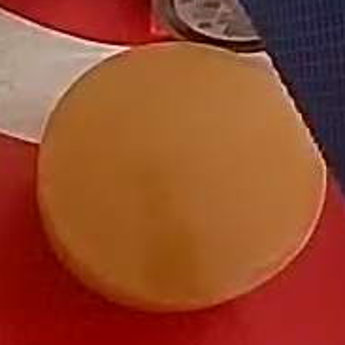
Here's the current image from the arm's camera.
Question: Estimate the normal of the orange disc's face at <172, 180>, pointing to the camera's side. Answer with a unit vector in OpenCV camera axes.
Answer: (0.28, -0.34, -0.90)

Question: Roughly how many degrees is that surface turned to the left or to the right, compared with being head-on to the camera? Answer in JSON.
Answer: {"direction": "right", "degrees": 17}

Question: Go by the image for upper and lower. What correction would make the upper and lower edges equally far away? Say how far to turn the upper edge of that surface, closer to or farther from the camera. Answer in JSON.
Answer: {"turn": "closer", "degrees": 20}

